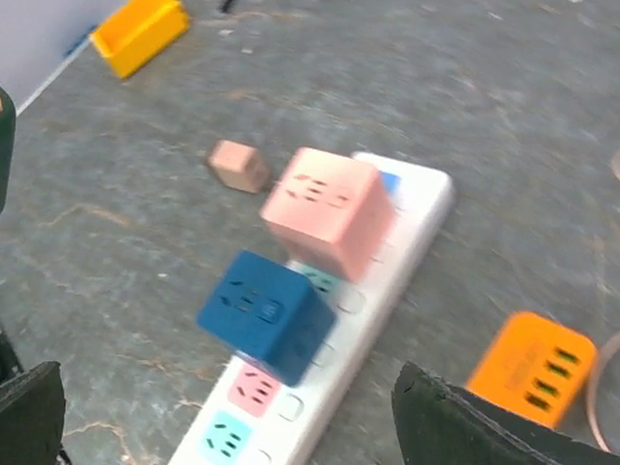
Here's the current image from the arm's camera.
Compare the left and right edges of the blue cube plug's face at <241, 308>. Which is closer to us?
The right edge.
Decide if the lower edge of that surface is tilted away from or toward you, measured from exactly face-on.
Toward me.
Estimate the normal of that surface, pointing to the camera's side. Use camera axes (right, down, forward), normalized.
[-0.31, -0.49, -0.81]
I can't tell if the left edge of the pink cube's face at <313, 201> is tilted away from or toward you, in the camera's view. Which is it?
Away from me.
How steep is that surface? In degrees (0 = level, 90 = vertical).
2 degrees.
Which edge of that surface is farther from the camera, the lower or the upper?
The upper edge.
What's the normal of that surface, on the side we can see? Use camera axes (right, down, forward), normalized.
[-0.34, -0.49, -0.80]
